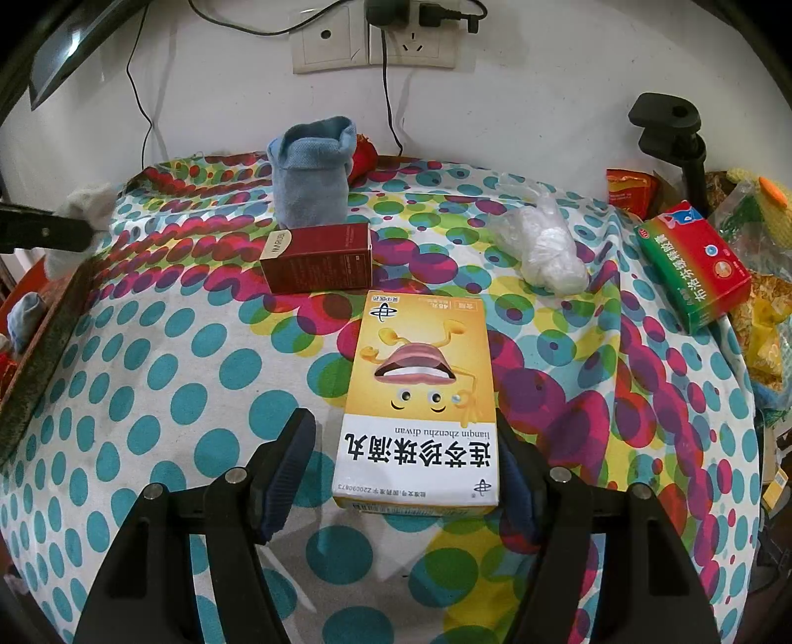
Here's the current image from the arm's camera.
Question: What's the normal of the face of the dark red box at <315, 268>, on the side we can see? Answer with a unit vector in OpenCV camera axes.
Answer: x=0.06, y=0.73, z=-0.68

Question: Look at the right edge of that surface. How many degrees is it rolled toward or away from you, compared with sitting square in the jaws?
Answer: 4 degrees away

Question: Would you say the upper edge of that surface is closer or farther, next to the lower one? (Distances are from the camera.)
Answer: Closer

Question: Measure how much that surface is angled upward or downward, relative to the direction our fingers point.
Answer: 35 degrees down

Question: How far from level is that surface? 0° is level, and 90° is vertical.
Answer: 88 degrees

